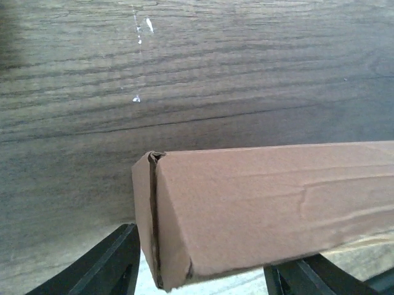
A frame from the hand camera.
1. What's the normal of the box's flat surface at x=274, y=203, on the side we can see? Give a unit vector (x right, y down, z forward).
x=0.15, y=-0.81, z=-0.56
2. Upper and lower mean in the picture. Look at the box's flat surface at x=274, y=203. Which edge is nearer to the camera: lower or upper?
Lower
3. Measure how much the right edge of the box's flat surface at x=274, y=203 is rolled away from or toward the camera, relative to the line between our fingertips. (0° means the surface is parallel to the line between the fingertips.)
10 degrees away
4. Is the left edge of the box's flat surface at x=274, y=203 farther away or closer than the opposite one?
Closer
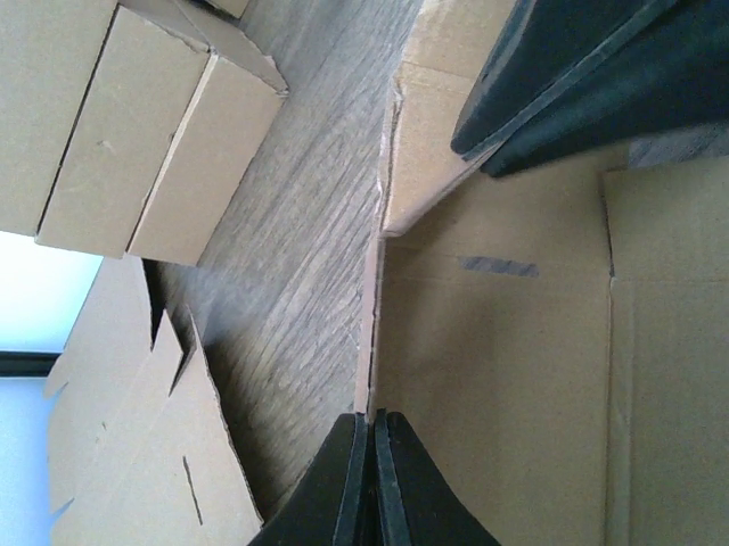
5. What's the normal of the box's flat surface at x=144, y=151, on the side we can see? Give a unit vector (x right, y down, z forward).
x=0.50, y=0.60, z=-0.63
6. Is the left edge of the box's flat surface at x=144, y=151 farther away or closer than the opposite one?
Closer
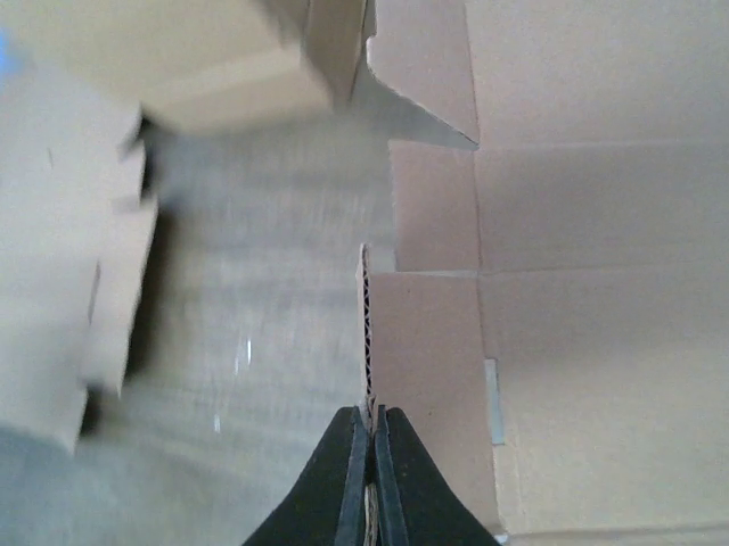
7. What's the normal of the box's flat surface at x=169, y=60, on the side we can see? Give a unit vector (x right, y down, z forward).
x=-0.04, y=0.98, z=-0.17
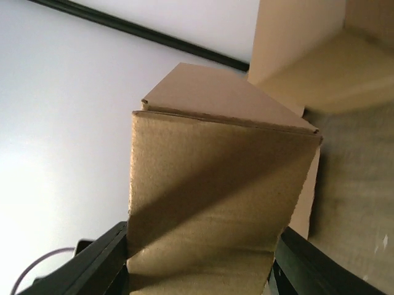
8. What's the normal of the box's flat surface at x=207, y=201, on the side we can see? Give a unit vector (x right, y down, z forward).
x=0.03, y=0.38, z=-0.92
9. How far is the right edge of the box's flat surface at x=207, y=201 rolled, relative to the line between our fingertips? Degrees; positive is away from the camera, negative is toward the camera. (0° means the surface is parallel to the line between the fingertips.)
2
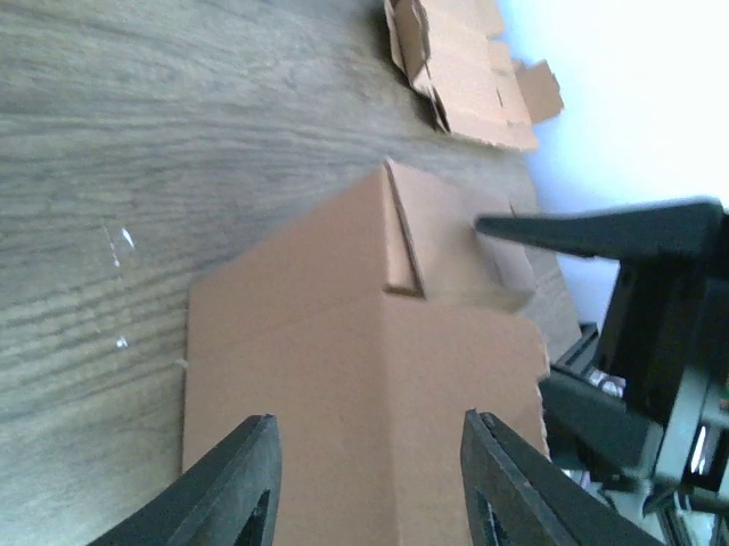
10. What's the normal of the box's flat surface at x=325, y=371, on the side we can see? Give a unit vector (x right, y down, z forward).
x=-0.75, y=-0.19, z=-0.64
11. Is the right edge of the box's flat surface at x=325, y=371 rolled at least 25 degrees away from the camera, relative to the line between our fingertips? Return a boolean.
False
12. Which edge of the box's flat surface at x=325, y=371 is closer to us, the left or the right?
Right
